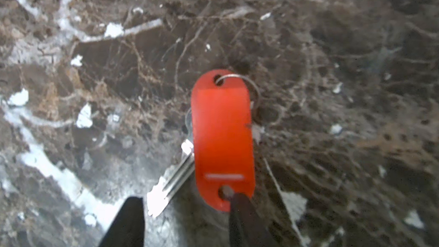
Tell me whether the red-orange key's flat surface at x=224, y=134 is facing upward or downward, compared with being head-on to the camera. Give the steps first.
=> Normal (right, down, forward): (-0.04, 0.15, -0.99)
Result: down
